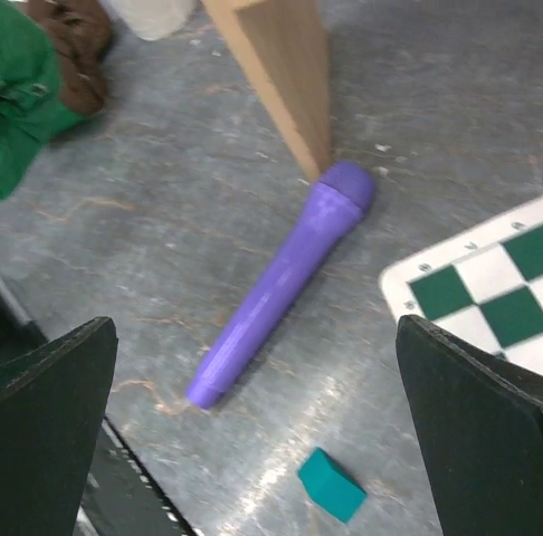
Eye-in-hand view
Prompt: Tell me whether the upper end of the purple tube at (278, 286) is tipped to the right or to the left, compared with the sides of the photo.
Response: to the right

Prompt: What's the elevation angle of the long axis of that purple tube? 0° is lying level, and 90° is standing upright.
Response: 4°

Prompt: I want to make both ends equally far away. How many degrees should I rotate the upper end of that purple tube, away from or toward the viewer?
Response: 0°

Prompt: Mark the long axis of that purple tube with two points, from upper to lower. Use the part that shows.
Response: (361, 168) and (195, 404)

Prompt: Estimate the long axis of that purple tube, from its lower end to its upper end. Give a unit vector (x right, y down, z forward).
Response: (0.57, -0.82, 0.03)

